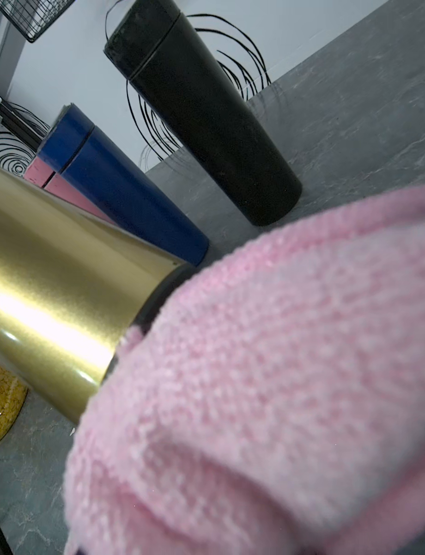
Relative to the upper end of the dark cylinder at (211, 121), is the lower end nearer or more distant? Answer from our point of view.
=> more distant
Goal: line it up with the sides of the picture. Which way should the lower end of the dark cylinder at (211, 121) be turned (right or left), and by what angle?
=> turn it left by 36°
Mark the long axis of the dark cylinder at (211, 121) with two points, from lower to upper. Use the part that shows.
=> (281, 217) and (129, 8)
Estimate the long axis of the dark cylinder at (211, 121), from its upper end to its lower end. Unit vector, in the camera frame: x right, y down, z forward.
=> (0.59, 0.56, 0.58)
